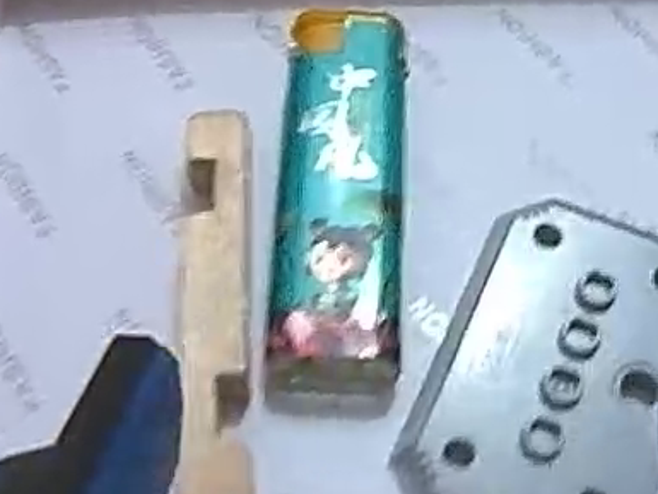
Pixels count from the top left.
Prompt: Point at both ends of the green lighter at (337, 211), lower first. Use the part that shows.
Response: (334, 412) and (342, 10)

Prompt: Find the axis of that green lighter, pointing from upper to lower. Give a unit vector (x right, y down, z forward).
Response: [-0.02, 0.87, -0.50]

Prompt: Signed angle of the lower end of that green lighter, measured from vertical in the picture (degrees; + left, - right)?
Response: 1

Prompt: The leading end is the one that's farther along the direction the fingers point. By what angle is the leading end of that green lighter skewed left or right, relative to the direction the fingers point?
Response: left by 2°

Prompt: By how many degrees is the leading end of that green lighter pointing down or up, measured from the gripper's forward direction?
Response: up by 36°

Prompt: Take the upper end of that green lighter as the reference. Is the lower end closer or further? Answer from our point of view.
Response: closer

